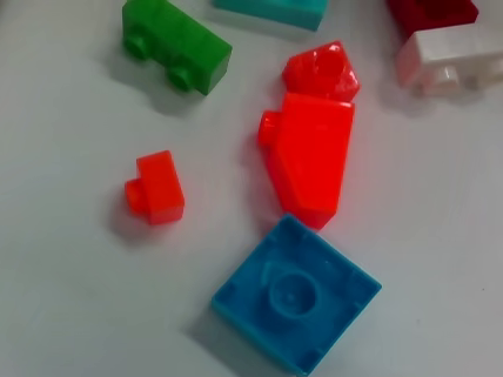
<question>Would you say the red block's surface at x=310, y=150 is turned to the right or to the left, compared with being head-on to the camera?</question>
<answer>to the right</answer>
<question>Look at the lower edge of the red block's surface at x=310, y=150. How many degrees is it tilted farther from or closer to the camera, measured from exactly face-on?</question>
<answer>closer to the camera by 23 deg</answer>
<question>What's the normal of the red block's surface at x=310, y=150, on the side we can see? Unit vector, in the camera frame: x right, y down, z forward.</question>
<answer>(0.11, -0.33, -0.94)</answer>
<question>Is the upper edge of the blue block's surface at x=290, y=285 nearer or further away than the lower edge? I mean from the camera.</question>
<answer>further away</answer>
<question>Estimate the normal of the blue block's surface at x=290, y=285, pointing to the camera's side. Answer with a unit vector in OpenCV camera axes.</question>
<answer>(0.08, -0.33, -0.94)</answer>
